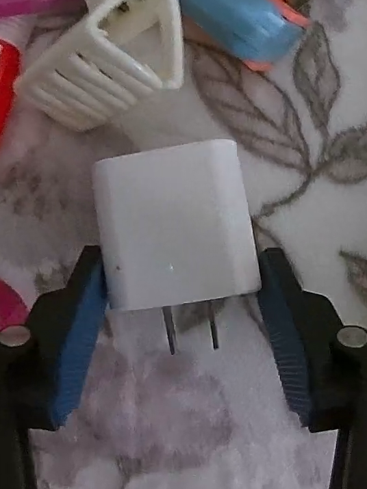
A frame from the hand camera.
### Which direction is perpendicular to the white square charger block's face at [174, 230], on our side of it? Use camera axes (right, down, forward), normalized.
x=-0.05, y=0.05, z=-1.00

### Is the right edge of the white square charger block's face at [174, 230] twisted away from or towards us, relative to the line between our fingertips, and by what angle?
towards by 4°

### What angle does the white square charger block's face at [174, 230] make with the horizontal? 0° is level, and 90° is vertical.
7°

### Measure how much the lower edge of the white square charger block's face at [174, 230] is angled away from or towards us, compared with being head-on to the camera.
away by 1°

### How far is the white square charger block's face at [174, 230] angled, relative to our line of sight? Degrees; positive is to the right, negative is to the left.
-4

